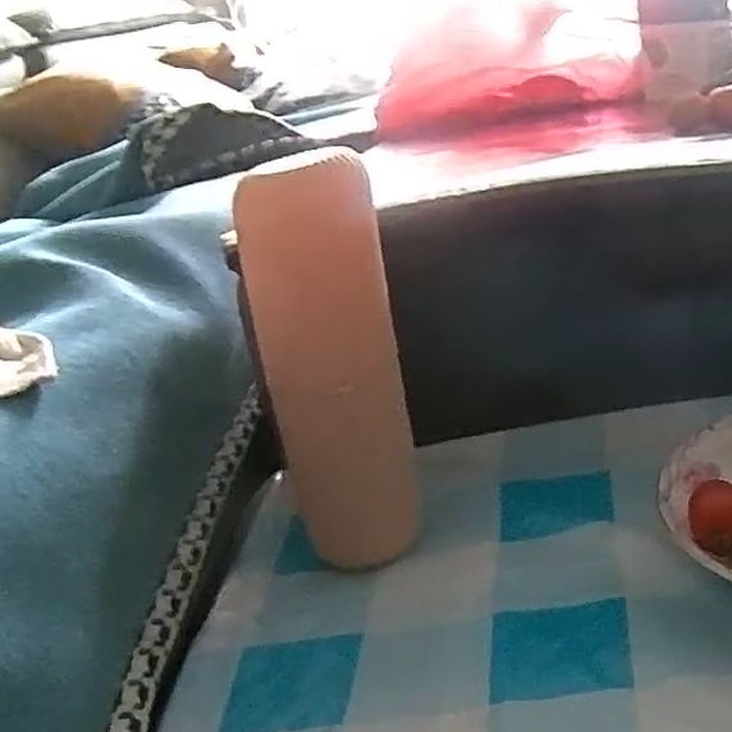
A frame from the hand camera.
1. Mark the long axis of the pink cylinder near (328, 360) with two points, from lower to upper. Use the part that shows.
(374, 565) and (294, 156)
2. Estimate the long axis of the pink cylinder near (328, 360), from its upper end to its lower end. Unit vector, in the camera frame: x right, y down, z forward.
[0.20, 0.93, 0.32]
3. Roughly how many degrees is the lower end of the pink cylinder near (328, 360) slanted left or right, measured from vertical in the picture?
right by 11 degrees
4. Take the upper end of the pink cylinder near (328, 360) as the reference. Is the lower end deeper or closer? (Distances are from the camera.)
deeper
